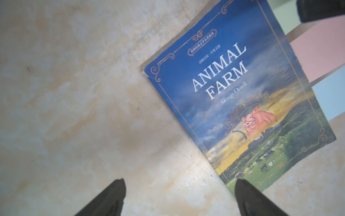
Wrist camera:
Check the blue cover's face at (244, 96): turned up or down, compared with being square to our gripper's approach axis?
up
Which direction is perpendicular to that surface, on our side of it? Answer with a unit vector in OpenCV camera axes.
[0.07, 0.09, -0.99]
